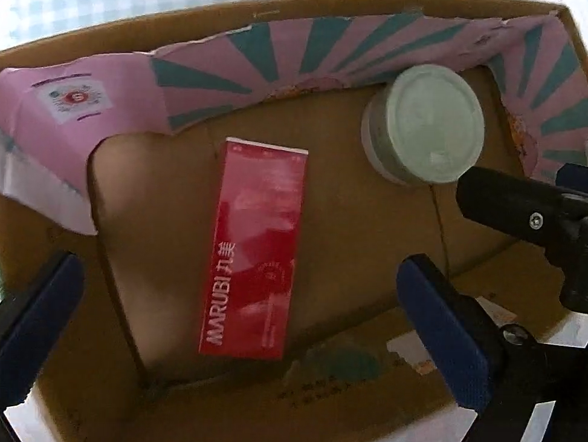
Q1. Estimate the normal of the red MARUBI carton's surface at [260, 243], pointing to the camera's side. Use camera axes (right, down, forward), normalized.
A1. [0.24, 0.03, -0.97]

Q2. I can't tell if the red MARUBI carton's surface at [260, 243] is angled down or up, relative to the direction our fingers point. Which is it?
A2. up

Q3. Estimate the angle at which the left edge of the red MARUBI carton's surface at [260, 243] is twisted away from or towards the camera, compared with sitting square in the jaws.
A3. towards by 5 degrees

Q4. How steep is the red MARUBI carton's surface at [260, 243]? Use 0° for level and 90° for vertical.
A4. 1 degree

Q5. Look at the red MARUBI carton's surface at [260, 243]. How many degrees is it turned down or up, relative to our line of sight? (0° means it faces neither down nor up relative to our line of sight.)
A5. down by 5 degrees

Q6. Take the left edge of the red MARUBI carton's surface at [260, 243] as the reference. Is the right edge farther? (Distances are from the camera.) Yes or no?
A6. yes

